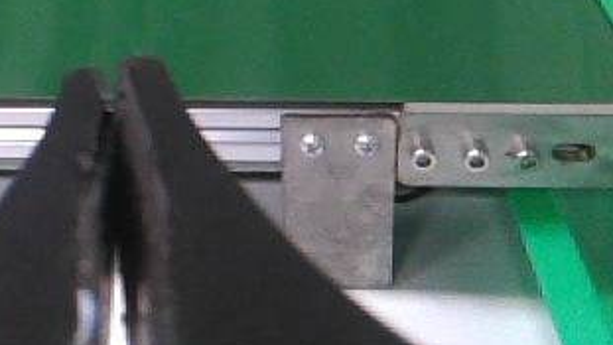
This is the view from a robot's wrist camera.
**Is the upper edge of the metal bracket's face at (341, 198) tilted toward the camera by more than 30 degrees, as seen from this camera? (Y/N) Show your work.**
Normal (right, down, forward): (0.06, 0.68, -0.73)
Result: Y

